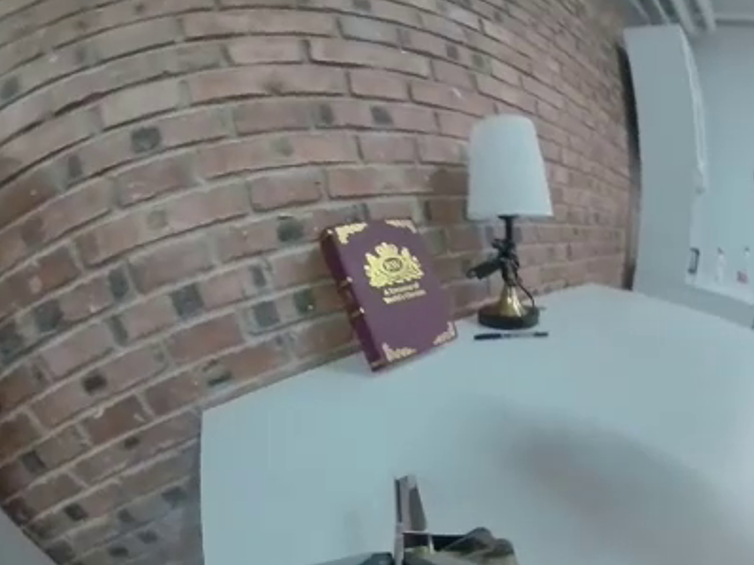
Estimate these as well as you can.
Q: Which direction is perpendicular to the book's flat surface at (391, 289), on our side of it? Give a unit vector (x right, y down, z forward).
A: x=0.41, y=-0.38, z=-0.83
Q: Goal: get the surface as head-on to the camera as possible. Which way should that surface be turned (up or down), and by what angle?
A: Turn it 23 deg down
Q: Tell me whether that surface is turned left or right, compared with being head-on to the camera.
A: Right
